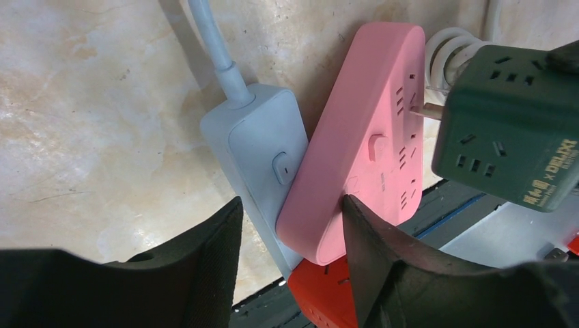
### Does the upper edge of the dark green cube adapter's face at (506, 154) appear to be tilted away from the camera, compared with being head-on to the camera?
No

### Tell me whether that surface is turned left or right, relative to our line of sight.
Left

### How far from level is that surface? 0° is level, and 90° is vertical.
66°

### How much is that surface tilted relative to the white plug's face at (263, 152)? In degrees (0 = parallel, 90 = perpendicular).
83°

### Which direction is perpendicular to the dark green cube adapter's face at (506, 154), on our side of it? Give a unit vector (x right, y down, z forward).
[-0.63, 0.59, -0.51]

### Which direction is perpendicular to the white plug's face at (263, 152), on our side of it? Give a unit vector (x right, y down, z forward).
[0.66, 0.34, -0.67]

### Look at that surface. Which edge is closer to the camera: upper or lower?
Upper

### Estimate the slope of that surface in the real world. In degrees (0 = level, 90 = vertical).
17°

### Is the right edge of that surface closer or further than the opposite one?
Further

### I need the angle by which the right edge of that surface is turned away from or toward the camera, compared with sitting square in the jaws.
Away by 43°

